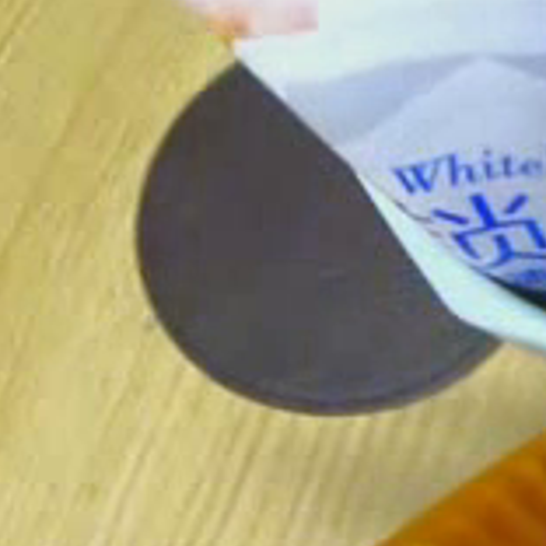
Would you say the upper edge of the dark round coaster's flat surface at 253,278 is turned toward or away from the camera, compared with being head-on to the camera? away
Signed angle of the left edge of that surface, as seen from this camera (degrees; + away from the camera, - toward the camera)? 19
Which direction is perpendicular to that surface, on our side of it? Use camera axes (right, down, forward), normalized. (-0.31, -0.25, -0.92)
